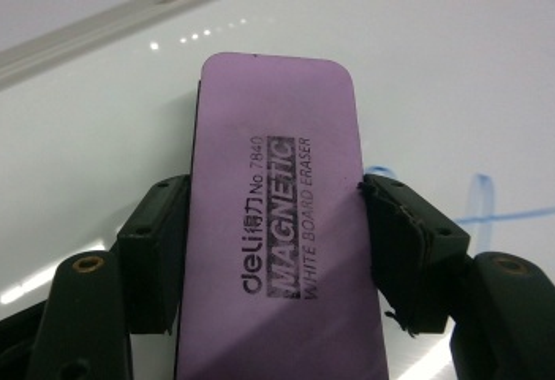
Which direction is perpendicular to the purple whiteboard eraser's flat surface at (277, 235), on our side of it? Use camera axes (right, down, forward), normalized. [0.17, -0.36, -0.92]
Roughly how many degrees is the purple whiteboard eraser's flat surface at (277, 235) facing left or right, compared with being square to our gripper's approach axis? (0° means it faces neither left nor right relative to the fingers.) 6° right
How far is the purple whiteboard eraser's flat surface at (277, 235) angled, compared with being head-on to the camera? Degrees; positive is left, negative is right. -10
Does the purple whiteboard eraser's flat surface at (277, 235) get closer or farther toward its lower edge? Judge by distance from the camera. closer
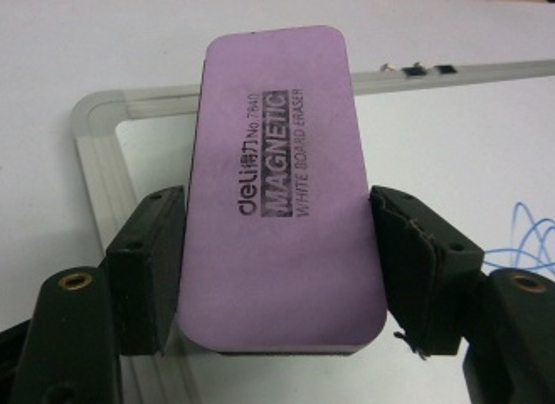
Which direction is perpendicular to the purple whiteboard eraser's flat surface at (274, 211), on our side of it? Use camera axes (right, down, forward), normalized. [0.06, -0.38, -0.92]
